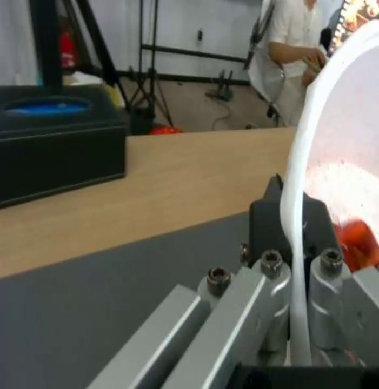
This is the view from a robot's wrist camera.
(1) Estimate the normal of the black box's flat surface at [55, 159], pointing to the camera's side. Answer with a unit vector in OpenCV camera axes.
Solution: (0.51, 0.59, -0.63)
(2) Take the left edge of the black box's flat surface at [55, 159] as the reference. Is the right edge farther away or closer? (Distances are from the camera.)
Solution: Farther away
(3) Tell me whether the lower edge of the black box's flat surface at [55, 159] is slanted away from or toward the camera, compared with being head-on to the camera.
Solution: Away
